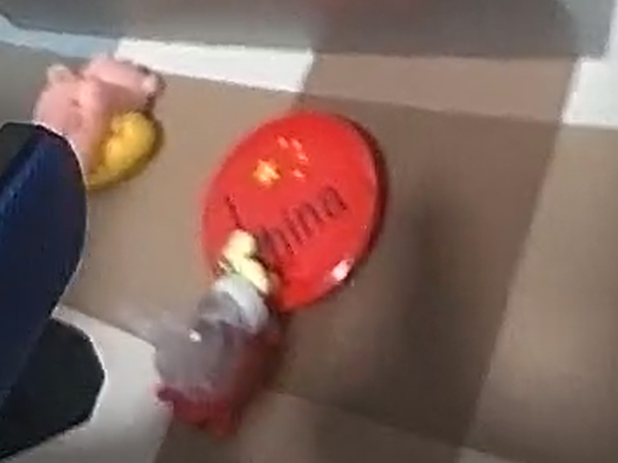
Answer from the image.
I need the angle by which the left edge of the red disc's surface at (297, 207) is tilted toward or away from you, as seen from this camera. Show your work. Normal (right, down, forward): [-0.52, -0.34, -0.78]
Result: away from me by 35°
